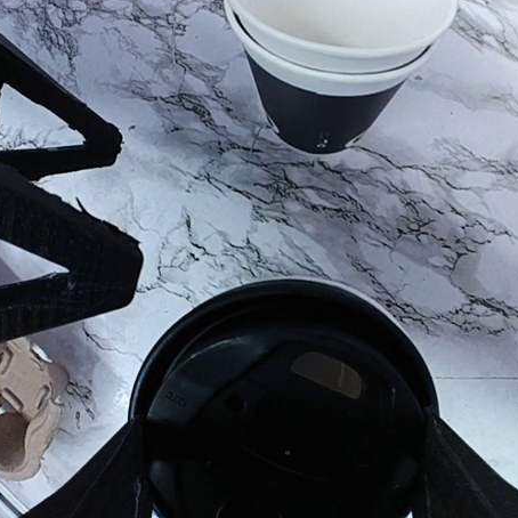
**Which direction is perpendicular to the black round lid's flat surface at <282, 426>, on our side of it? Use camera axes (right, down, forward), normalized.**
x=-0.09, y=-0.07, z=-0.99

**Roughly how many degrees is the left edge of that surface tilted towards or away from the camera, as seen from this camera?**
2° away.

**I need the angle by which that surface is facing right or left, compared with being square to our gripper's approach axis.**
3° left.

